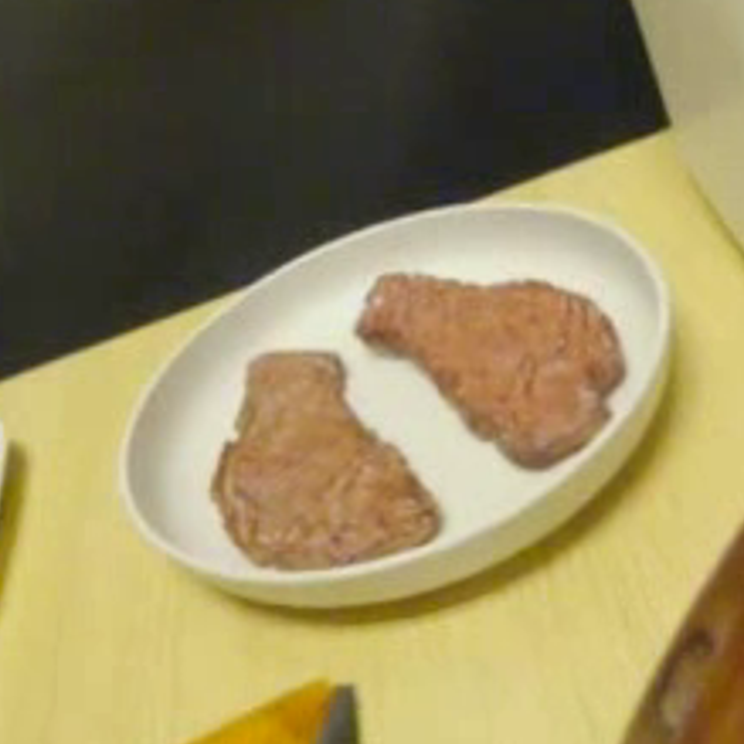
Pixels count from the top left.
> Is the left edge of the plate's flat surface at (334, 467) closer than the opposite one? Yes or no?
No.
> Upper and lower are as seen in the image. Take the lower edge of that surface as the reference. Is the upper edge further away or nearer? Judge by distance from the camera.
Further away.
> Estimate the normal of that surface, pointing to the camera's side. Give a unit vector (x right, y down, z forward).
x=-0.40, y=-0.72, z=-0.58
